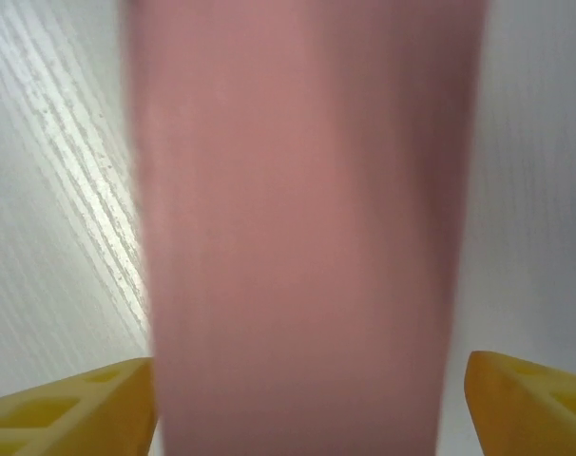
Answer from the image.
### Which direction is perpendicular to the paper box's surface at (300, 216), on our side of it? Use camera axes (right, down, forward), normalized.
[0.05, 0.29, -0.96]

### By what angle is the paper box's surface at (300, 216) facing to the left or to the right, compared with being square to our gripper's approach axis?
to the right by 6°

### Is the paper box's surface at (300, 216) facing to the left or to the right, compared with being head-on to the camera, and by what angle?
to the right by 5°

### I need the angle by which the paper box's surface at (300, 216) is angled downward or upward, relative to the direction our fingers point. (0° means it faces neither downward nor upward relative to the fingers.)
upward by 9°

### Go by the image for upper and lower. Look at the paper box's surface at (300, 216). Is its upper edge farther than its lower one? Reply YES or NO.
NO

